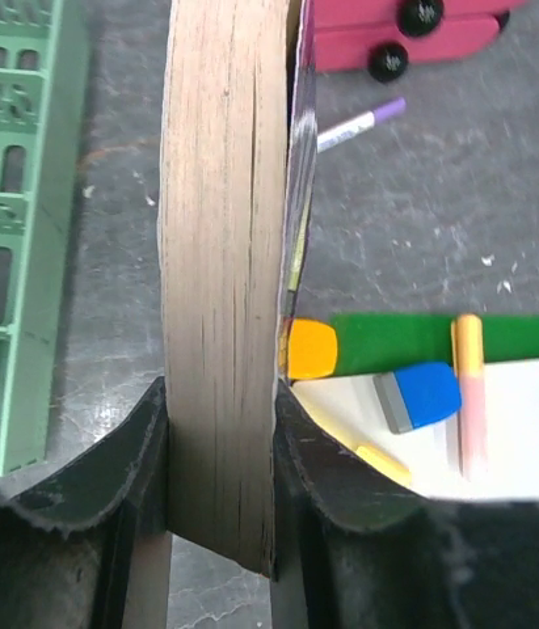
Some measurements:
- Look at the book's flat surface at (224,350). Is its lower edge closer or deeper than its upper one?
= Deeper
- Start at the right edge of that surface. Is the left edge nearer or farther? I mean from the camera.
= Farther
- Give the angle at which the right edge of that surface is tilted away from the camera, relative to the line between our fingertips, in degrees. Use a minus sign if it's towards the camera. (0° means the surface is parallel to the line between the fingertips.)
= -17
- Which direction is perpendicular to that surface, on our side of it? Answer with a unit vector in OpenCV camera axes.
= (-0.22, 0.17, -0.96)
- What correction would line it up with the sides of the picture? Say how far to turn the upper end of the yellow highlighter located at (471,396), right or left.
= Turn it right by 2°
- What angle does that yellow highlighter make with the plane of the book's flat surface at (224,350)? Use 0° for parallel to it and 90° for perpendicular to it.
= 18°
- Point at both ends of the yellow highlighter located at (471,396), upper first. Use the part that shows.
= (468,314) and (474,480)
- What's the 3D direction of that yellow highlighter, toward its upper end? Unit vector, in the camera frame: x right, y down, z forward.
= (0.01, -0.99, 0.15)
